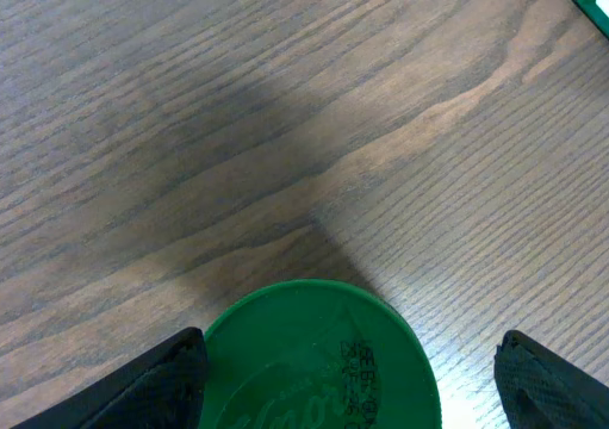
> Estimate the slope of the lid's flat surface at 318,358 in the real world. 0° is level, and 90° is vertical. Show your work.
Normal (right, down, forward): [-0.11, -0.20, -0.97]
Up: [-0.01, -0.13, -0.99]
Result: 7 deg
